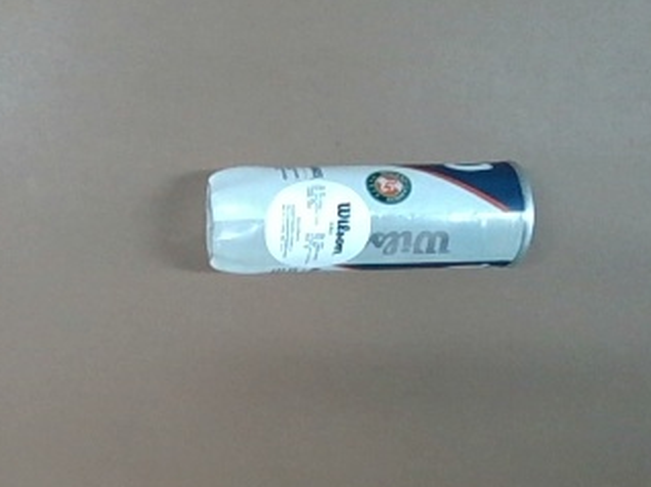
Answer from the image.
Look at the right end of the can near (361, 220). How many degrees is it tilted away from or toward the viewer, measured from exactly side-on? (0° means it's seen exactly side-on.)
14° away from the viewer

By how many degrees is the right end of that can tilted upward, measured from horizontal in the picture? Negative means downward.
1

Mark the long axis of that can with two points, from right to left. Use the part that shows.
(533, 216) and (207, 223)

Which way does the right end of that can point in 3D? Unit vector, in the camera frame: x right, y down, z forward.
x=0.98, y=-0.01, z=0.20

